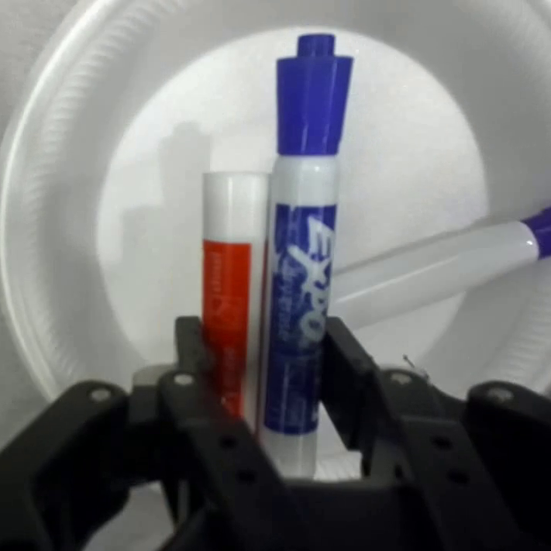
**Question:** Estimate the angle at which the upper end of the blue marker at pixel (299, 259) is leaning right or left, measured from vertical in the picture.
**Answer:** Right by 4 deg.

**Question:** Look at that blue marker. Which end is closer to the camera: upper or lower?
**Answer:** Upper.

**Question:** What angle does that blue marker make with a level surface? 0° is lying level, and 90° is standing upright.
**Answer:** 4 deg.

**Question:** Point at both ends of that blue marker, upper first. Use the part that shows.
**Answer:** (314, 34) and (285, 476)

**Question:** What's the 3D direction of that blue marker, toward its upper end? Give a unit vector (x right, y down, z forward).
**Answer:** x=0.06, y=-0.98, z=-0.19

